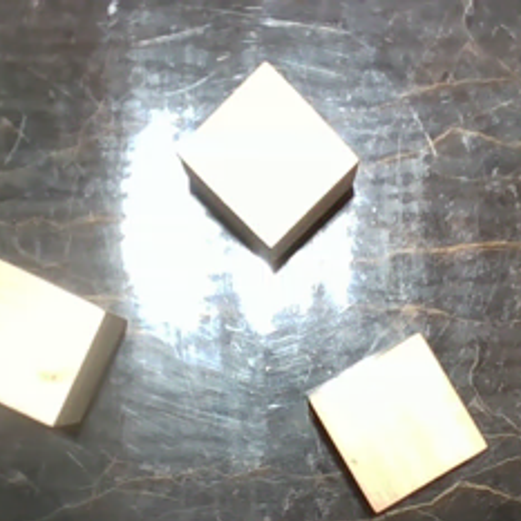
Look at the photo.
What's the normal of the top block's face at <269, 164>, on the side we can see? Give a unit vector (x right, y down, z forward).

(-0.03, -0.10, -0.99)

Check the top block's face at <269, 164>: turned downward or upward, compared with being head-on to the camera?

Upward.

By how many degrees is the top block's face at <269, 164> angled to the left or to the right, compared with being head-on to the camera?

To the left by 1 degree.

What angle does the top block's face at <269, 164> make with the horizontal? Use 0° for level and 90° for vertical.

1 degree.

